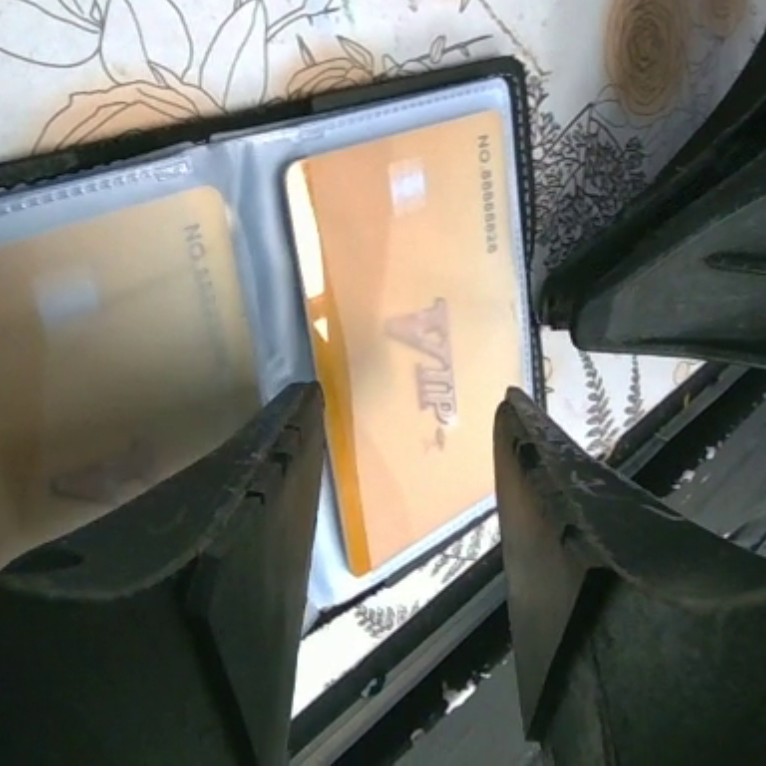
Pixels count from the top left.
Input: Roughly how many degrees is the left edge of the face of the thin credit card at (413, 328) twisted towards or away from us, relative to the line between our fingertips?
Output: 42° towards
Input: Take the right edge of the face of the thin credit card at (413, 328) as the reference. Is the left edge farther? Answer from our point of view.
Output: no
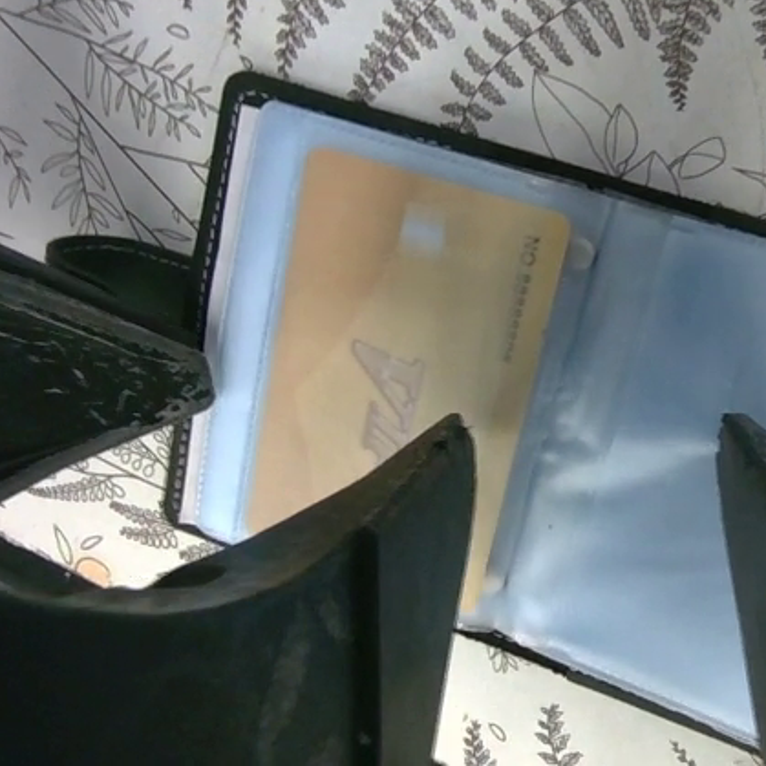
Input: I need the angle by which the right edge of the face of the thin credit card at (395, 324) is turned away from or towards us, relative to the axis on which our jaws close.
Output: 9° towards
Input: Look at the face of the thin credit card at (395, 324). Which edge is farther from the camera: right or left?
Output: left
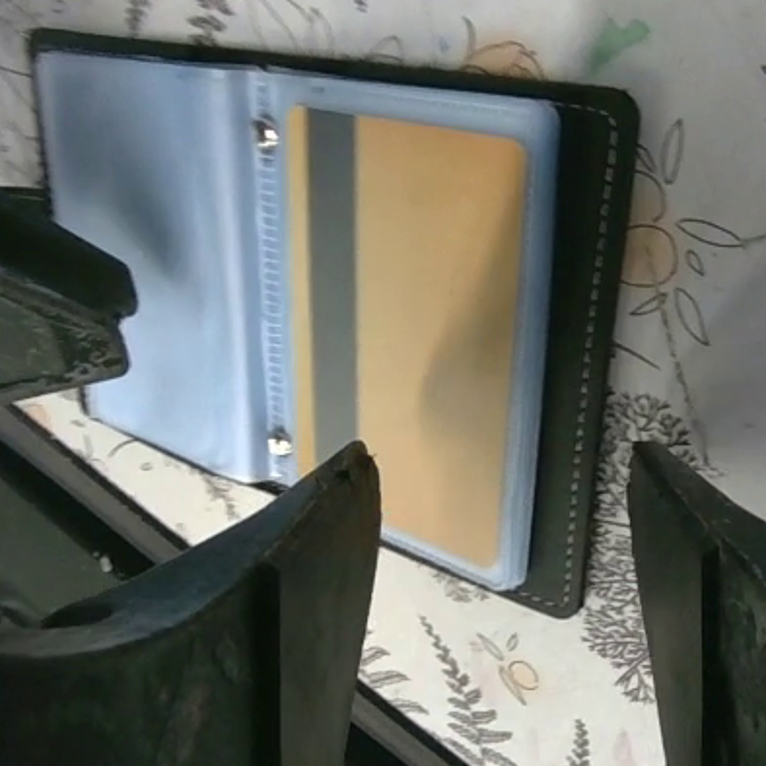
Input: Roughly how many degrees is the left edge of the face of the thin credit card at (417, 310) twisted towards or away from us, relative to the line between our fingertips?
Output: 30° away
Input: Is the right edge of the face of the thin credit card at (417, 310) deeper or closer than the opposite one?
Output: closer
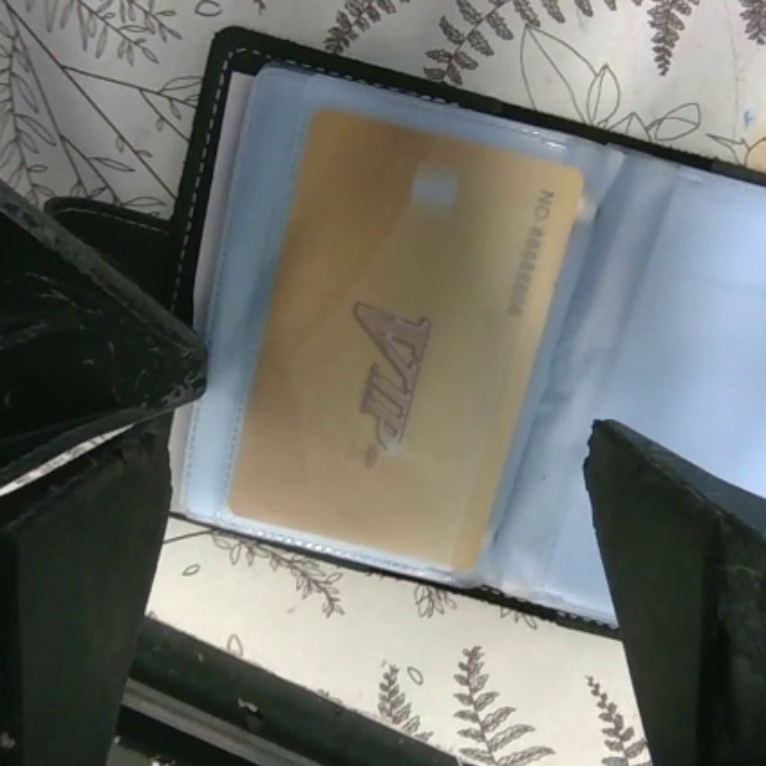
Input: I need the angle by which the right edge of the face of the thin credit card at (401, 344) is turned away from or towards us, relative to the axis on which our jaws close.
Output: 0°
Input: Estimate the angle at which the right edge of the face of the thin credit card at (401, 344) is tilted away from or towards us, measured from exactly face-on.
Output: 1° away
